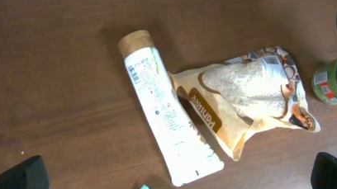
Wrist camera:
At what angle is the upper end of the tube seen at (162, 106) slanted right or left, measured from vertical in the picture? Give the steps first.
Ends: upper (129, 34); lower (198, 181)
Result: 25° left

